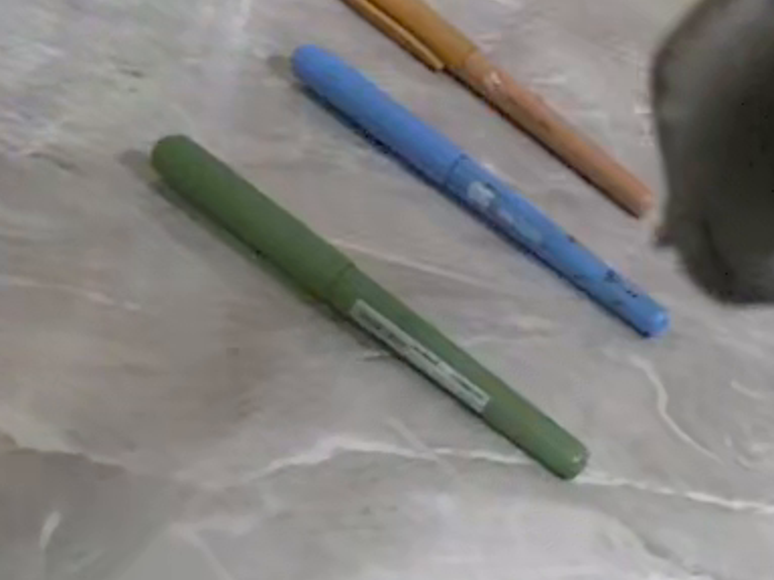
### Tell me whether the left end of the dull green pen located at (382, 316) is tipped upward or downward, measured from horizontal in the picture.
Upward.

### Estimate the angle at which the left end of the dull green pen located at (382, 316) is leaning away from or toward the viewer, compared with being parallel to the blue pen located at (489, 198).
Away from the viewer by 2 degrees.

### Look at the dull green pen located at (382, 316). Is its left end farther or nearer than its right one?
Farther.

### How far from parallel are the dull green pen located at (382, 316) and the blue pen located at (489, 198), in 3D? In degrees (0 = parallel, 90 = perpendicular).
2 degrees.

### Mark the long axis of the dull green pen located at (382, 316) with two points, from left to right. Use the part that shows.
(154, 146) and (583, 467)

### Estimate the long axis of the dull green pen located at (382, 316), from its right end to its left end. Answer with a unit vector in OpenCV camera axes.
x=-0.78, y=-0.57, z=0.26

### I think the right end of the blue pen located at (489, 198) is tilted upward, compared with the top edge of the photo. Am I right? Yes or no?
No.

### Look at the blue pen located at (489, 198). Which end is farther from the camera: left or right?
The left end.

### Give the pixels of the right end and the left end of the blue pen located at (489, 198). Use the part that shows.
(664, 329) and (294, 53)

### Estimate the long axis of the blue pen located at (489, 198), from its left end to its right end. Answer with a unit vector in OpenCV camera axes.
x=0.79, y=0.57, z=-0.23

